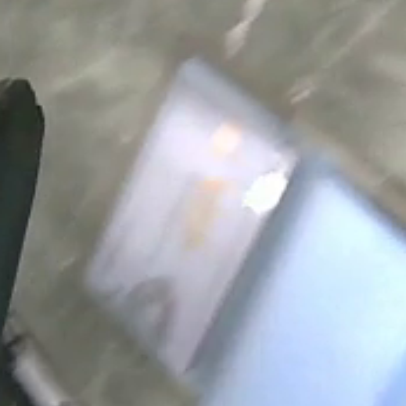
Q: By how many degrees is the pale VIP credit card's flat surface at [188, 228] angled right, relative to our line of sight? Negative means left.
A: -44
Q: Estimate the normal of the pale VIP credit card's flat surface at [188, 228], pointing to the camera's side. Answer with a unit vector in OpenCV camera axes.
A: x=-0.68, y=0.00, z=-0.73
